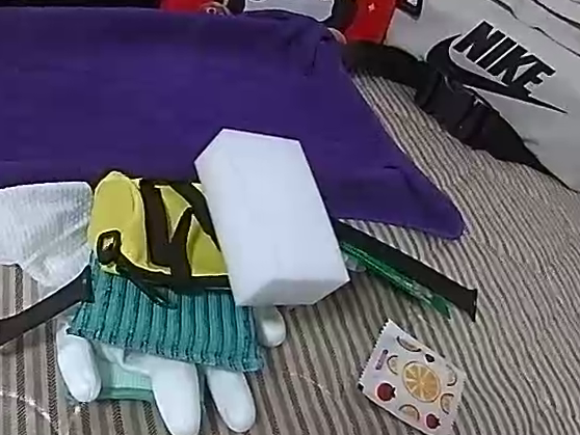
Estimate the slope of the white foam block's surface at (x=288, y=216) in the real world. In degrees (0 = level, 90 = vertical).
19 degrees
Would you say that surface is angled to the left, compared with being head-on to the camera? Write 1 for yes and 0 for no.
0
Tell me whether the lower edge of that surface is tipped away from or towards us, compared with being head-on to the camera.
towards us
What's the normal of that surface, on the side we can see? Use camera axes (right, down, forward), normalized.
(0.48, -0.45, -0.75)
